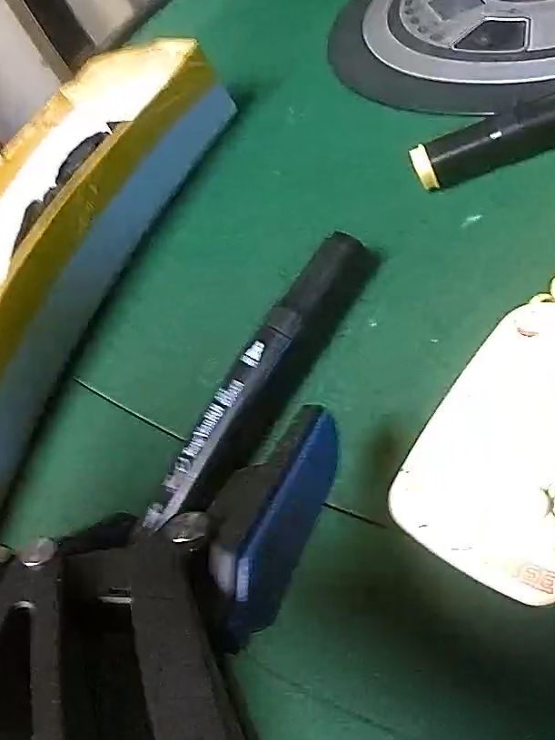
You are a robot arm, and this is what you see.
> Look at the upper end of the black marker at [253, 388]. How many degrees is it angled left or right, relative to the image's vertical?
34° right
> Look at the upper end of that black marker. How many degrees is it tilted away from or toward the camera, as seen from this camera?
4° away
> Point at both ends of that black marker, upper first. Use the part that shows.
[359, 241] and [157, 539]
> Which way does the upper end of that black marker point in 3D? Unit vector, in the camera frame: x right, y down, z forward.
x=0.58, y=-0.81, z=0.12
